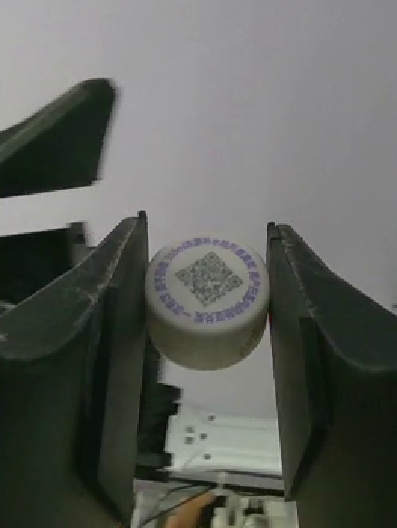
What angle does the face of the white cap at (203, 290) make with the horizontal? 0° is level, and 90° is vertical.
80°
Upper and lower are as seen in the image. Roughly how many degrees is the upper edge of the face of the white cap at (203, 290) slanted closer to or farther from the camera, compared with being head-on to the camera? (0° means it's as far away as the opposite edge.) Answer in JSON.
{"direction": "farther", "degrees": 36}
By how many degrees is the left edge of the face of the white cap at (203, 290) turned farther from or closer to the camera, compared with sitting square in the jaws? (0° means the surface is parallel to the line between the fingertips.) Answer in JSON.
{"direction": "closer", "degrees": 3}
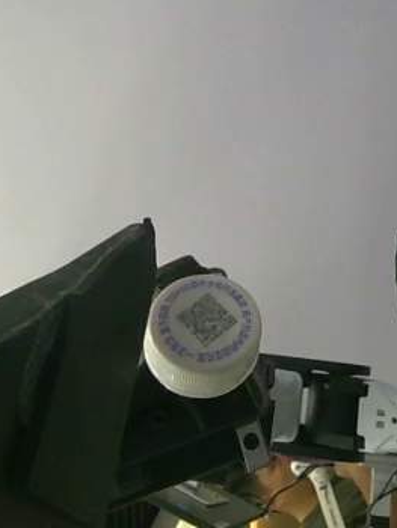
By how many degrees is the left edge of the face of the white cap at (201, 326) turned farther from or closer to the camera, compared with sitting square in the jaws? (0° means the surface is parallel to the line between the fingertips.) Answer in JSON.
{"direction": "closer", "degrees": 9}
